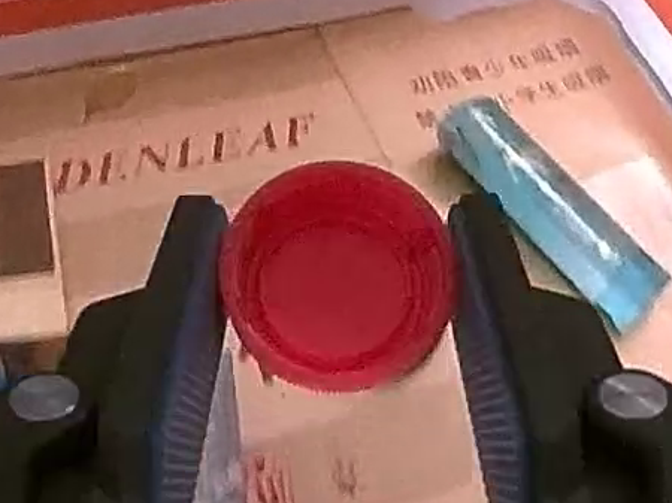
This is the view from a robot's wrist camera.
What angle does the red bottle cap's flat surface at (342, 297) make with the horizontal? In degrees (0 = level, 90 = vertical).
23°
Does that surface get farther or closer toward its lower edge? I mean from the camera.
Closer
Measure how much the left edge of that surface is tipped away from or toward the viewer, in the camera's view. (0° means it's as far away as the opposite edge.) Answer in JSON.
{"direction": "away", "degrees": 3}
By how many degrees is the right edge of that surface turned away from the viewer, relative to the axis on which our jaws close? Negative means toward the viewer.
-4
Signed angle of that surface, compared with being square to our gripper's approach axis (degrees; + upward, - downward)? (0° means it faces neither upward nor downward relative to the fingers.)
43
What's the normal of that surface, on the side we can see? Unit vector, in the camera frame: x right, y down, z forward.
(-0.06, -0.19, -0.98)
